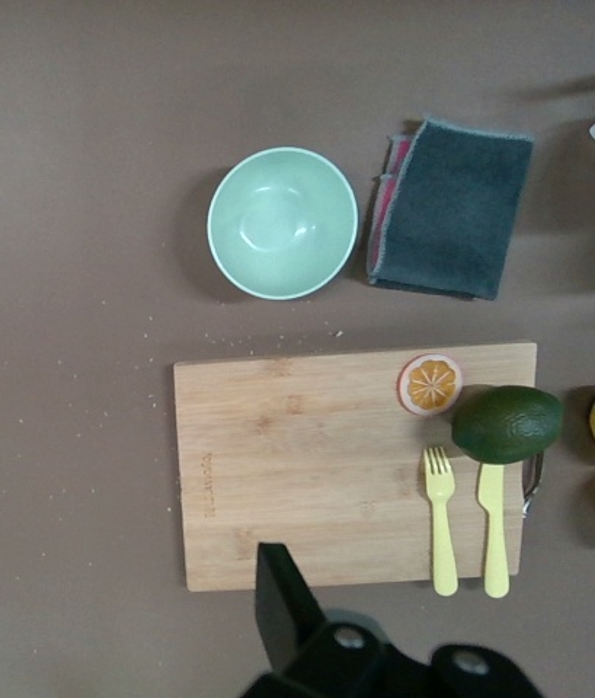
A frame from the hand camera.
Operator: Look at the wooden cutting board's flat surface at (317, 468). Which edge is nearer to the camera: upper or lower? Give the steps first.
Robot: Normal (right, down, forward): [0.24, 0.22, -0.95]
Result: upper
